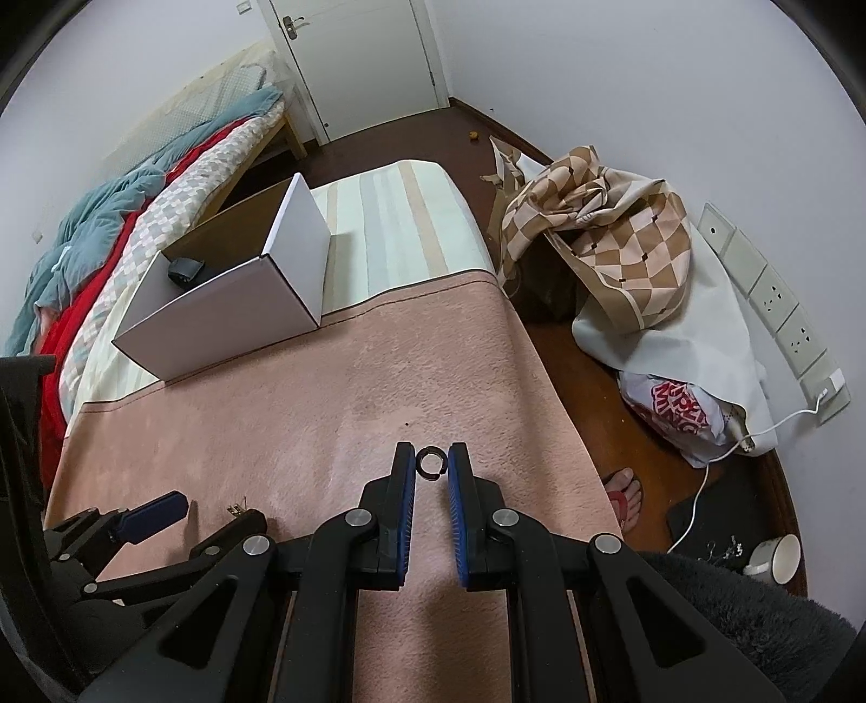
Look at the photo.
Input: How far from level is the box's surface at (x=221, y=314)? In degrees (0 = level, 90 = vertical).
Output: 90°
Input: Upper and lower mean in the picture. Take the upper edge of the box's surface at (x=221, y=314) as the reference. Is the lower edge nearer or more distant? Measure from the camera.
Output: More distant
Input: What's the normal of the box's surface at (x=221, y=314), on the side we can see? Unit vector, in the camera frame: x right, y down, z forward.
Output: [0.15, 0.80, -0.58]
